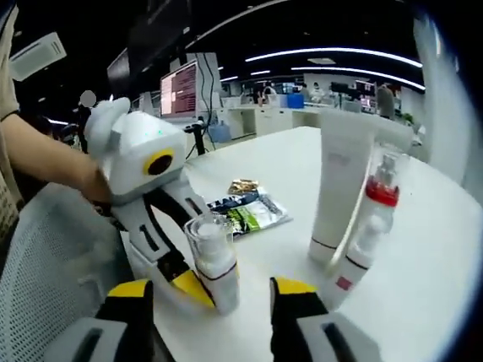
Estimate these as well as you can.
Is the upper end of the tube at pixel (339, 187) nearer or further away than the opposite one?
Nearer.

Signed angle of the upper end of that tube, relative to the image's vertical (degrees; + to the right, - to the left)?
10

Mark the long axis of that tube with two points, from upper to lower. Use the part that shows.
(345, 110) and (318, 262)

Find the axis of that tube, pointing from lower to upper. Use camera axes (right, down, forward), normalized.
x=-0.06, y=-0.92, z=-0.38

